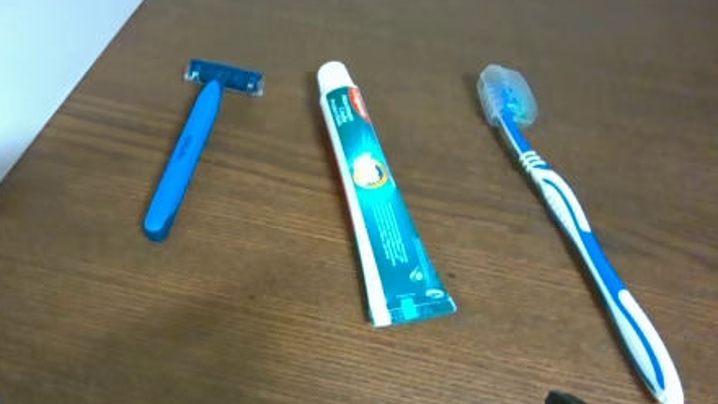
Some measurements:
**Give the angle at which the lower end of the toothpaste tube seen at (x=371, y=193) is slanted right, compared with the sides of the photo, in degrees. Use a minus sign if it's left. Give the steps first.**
Ends: lower (x=412, y=323); upper (x=329, y=62)
Result: 18

